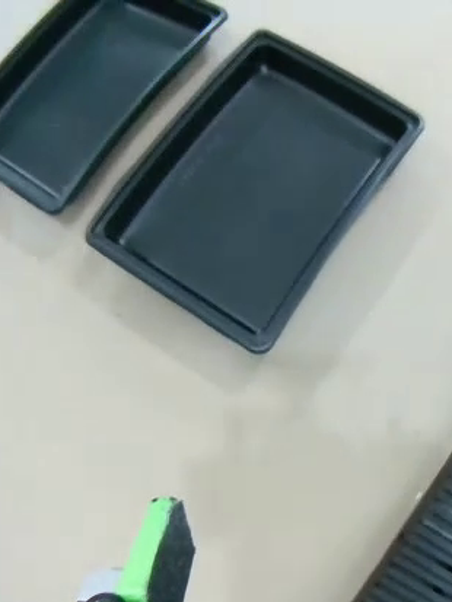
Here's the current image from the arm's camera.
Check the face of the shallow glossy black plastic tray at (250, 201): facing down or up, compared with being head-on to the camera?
up
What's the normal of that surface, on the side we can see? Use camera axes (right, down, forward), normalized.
[-0.12, -0.20, -0.97]
